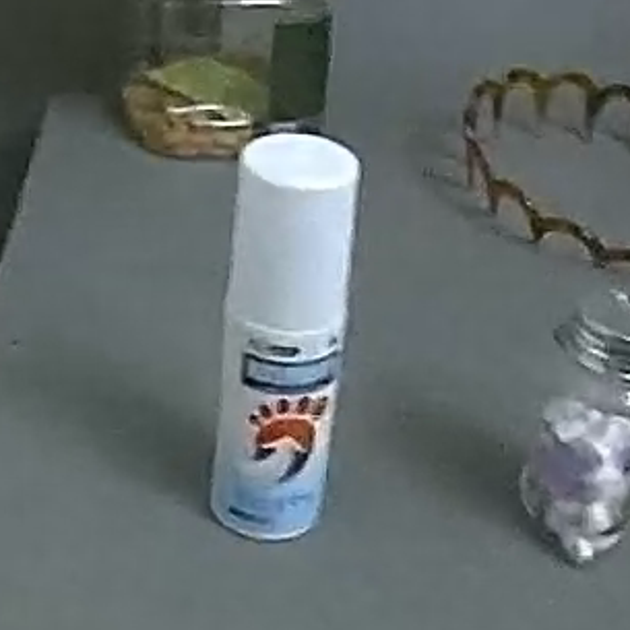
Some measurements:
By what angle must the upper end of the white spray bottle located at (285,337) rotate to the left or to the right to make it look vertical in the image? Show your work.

Ends: upper (300,131); lower (267,542)
Result: turn it 5 degrees to the left

